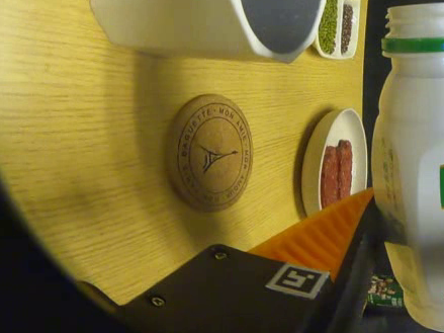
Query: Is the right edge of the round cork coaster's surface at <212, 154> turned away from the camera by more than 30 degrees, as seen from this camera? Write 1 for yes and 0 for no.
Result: 1
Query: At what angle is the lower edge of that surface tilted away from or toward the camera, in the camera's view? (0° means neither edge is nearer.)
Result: 7 degrees away.
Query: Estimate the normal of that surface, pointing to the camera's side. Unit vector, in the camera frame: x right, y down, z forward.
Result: x=0.77, y=0.10, z=-0.63
